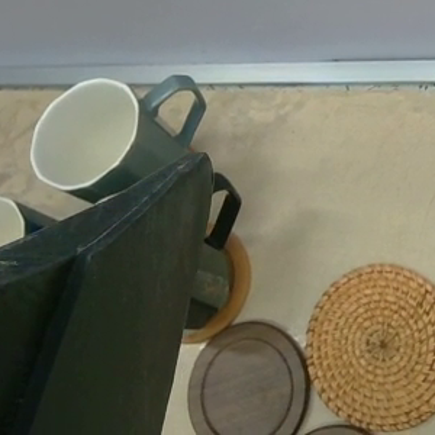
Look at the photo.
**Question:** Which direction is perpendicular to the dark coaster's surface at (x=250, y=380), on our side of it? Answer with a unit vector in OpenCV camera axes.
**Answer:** (-0.42, -0.25, -0.87)

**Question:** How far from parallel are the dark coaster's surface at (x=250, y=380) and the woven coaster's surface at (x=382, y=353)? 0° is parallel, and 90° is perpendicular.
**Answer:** 1 degree

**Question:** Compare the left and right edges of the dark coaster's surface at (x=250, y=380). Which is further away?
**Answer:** Left

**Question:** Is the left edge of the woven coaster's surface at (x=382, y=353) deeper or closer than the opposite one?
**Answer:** Deeper

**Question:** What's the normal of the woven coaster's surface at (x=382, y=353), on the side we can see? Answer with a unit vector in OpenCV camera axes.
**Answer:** (-0.42, -0.26, -0.87)

